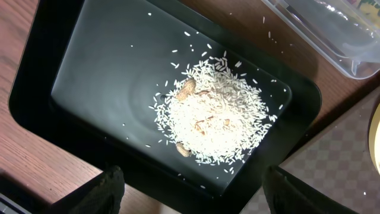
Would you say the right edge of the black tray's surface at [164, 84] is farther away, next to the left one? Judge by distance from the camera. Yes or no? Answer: no
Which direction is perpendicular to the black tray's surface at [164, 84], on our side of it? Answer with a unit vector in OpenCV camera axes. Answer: [-0.09, 0.24, -0.97]
